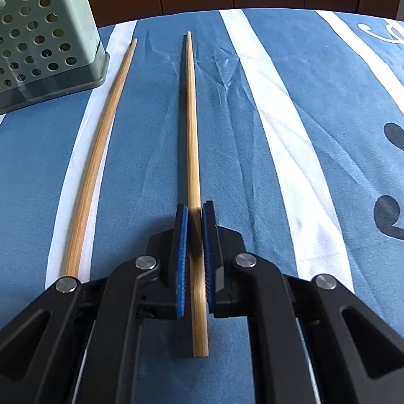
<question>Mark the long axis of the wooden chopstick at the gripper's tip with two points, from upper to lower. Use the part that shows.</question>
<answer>(188,31) and (200,357)</answer>
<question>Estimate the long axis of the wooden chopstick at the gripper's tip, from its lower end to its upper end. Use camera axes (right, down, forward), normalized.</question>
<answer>x=-0.05, y=-0.89, z=0.46</answer>
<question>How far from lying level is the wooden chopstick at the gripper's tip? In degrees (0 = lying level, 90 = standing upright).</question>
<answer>1 degree.</answer>
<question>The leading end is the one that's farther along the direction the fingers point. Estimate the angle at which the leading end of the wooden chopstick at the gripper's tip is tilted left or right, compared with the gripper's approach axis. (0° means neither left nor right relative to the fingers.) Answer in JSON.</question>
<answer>{"direction": "left", "degrees": 2}</answer>
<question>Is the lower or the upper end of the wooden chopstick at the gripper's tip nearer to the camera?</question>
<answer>Lower.</answer>
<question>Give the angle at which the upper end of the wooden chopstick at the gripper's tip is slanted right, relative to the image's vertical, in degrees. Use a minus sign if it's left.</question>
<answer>-2</answer>
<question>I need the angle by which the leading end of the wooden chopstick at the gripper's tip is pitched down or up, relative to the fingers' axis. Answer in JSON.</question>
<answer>{"direction": "up", "degrees": 36}</answer>
